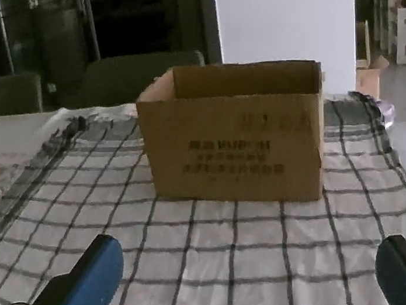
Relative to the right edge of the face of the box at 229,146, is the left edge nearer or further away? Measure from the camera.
further away
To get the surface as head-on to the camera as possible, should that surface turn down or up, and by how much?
turn it up by 30 degrees
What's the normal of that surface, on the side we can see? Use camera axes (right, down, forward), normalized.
x=-0.27, y=0.51, z=-0.82
